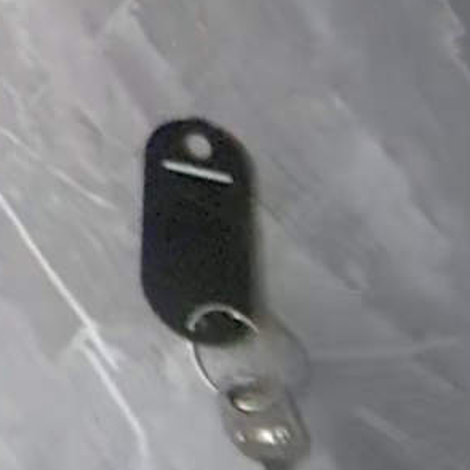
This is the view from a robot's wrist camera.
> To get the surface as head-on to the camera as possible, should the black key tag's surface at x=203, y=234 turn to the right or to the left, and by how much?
turn it right by 2 degrees
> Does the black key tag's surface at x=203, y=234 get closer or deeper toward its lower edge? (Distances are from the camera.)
closer
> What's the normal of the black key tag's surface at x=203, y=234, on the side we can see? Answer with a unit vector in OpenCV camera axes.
x=-0.02, y=-0.31, z=-0.95
